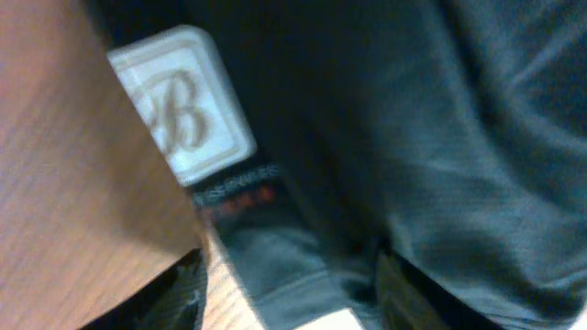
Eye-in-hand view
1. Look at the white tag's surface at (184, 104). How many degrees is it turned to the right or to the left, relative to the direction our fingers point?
to the right by 5 degrees
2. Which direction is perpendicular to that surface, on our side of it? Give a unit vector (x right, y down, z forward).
(0.09, 0.34, -0.94)
